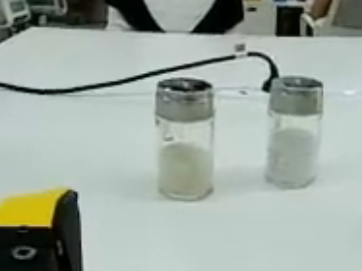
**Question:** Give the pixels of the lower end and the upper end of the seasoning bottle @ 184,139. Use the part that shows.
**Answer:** 187,200 and 183,78

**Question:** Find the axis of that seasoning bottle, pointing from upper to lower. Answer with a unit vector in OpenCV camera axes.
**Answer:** x=0.01, y=0.93, z=0.36

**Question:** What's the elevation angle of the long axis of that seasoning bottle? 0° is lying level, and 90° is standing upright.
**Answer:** 88°.

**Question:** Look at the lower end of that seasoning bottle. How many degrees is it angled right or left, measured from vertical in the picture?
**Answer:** Right by 2°.

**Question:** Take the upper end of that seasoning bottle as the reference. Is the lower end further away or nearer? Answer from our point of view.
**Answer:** Further away.

